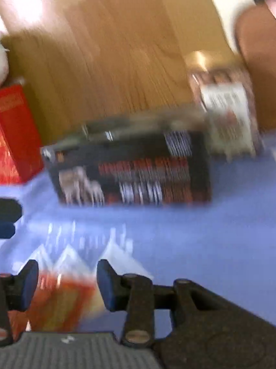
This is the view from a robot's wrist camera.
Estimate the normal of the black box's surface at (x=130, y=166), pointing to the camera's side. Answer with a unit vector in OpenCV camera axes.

x=-0.31, y=0.46, z=-0.83

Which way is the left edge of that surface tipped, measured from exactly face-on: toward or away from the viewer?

away from the viewer

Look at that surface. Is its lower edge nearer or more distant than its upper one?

more distant

